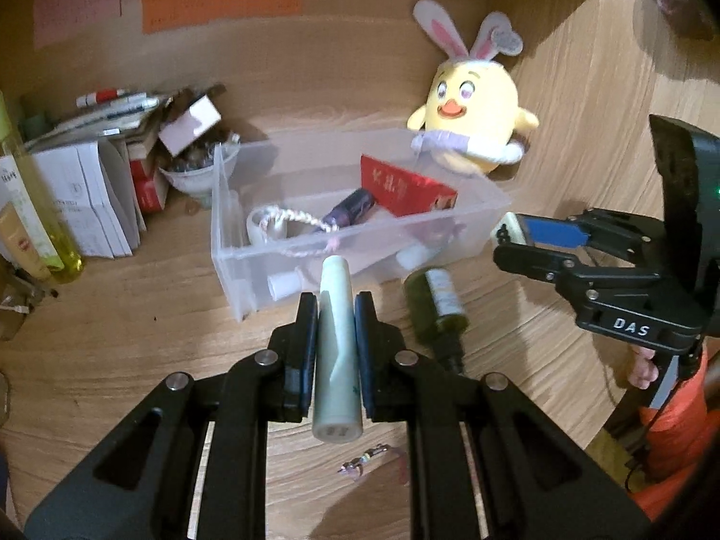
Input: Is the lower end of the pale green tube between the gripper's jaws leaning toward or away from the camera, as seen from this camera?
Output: toward the camera
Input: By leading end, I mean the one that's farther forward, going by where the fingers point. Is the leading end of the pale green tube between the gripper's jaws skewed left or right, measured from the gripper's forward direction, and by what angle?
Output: left by 1 degree
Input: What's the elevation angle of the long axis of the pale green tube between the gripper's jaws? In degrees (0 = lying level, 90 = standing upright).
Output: 11 degrees
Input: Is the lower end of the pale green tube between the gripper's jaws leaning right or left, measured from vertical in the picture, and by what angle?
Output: right by 2 degrees
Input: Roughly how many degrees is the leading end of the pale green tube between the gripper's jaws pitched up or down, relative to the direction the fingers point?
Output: up by 14 degrees
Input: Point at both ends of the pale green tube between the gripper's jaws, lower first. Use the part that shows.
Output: (340, 443) and (334, 255)
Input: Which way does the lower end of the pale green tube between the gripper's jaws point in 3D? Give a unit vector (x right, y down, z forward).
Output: x=0.09, y=0.61, z=-0.78
